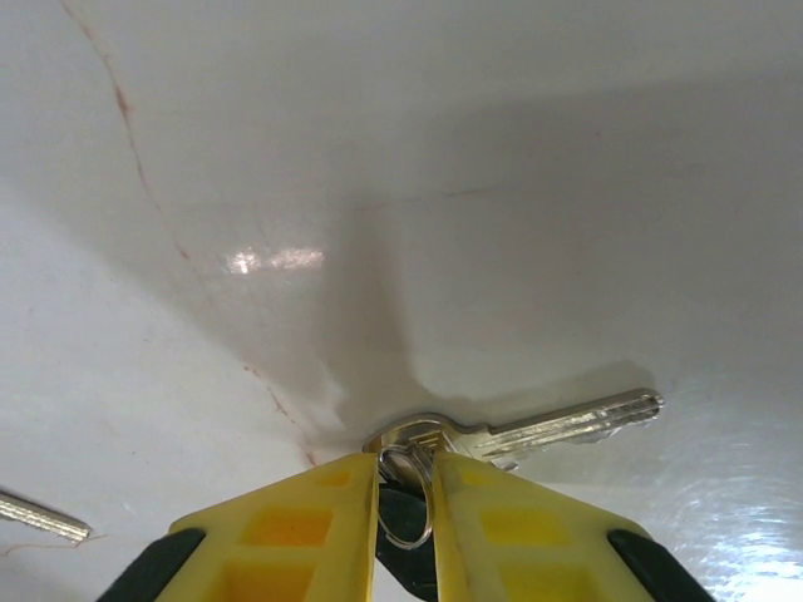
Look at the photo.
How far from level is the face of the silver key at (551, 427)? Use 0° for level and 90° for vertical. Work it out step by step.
Normal (right, down, forward): (-0.11, 0.56, -0.82)
Up: (-0.15, 0.54, -0.83)
Result: 3 degrees

